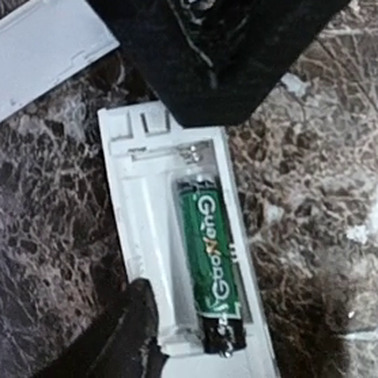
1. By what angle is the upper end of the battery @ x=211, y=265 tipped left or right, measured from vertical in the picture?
Left by 9 degrees.
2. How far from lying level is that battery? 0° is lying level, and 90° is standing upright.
10 degrees.
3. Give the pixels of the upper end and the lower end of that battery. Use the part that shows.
x=198, y=174 and x=227, y=355
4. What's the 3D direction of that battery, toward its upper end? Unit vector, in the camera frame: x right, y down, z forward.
[-0.12, -0.98, 0.16]
